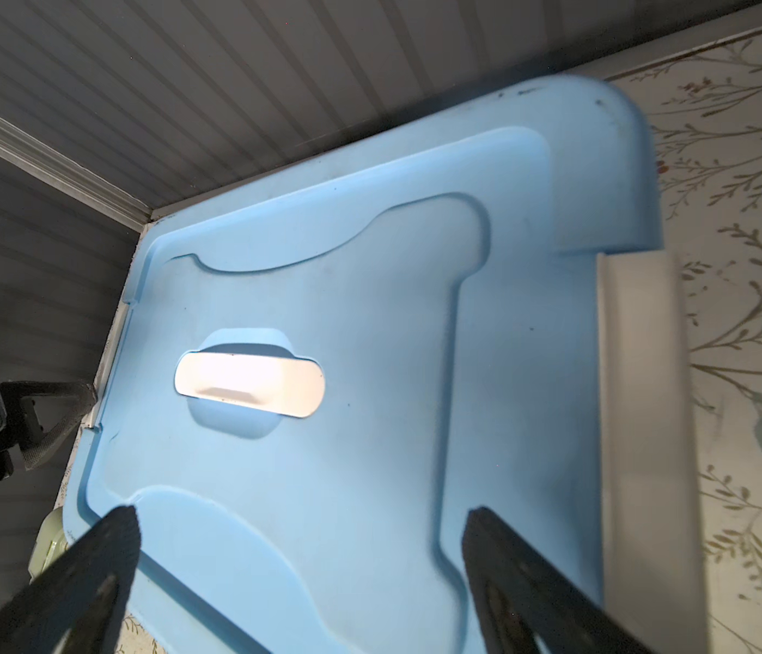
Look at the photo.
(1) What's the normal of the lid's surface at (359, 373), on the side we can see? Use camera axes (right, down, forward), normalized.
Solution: [-0.43, -0.29, -0.85]
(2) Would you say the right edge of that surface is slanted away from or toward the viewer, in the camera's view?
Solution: Toward.
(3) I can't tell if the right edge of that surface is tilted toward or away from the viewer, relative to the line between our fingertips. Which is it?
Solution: Toward.
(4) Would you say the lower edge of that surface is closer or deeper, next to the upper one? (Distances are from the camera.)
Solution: Closer.
